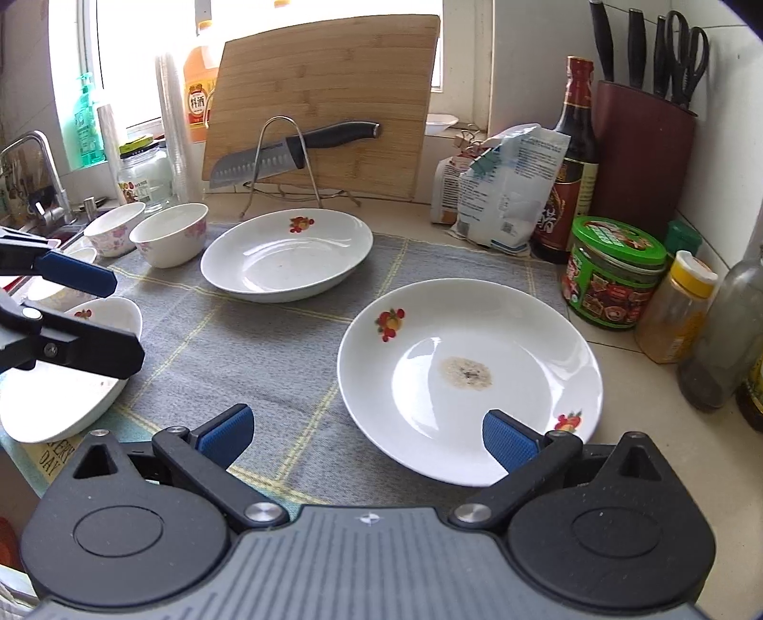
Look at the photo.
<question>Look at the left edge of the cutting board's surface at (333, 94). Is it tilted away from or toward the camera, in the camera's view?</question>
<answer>Away.</answer>
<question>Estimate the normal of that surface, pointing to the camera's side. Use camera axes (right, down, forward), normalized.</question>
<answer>x=-0.35, y=0.24, z=-0.90</answer>
